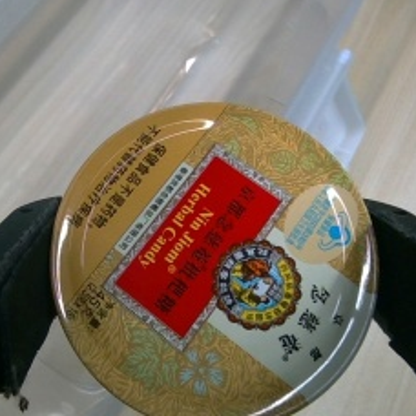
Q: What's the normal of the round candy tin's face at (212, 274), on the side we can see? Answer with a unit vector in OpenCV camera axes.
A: [0.08, -0.17, -0.98]
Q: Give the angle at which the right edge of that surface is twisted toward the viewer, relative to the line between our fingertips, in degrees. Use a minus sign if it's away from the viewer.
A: 1
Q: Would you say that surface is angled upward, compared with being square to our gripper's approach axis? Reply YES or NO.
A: YES
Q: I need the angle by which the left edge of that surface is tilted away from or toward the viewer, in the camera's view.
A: Toward the viewer by 5 degrees
